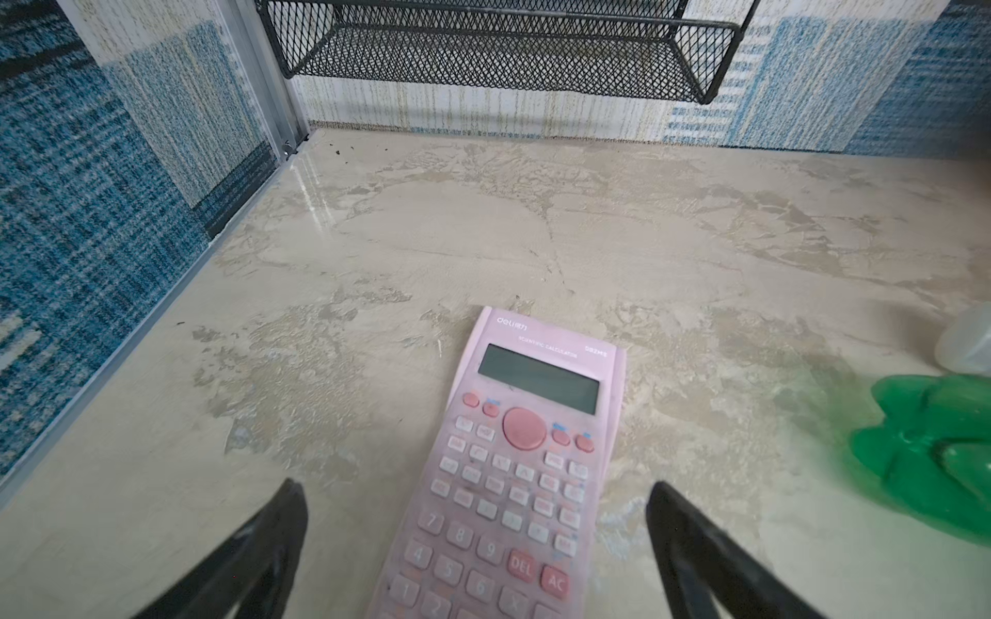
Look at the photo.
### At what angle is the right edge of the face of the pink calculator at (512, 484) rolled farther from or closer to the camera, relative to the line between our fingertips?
0 degrees

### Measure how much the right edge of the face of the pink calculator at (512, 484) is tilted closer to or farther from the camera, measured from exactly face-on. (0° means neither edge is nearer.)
farther by 6 degrees

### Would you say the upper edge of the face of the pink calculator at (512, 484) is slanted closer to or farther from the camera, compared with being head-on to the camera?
farther

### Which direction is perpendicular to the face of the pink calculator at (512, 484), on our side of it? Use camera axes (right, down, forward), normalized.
x=0.05, y=-0.60, z=-0.80

